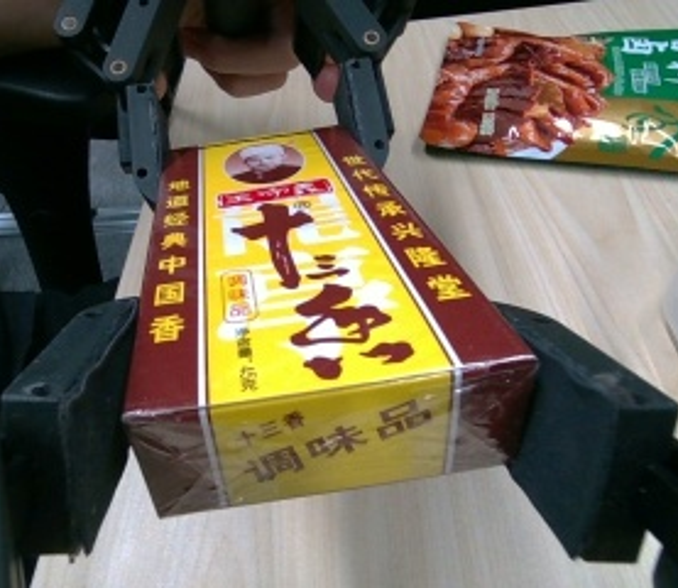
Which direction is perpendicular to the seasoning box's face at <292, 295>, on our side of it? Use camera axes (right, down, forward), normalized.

[-0.01, -0.78, -0.63]

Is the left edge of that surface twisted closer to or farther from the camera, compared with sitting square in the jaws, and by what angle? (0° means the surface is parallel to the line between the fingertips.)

Farther from the camera by 6°.

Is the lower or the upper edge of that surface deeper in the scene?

The upper edge.

